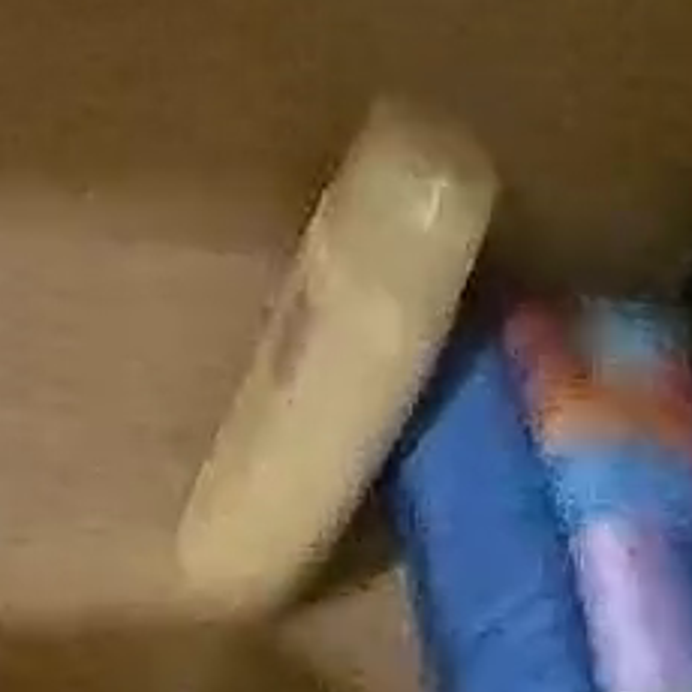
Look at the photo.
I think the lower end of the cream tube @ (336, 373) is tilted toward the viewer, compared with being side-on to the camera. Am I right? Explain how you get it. Ends: lower (212, 617); upper (444, 122)
Axis, upper to lower (right, down, forward): x=-0.36, y=0.75, z=0.56
Result: No.
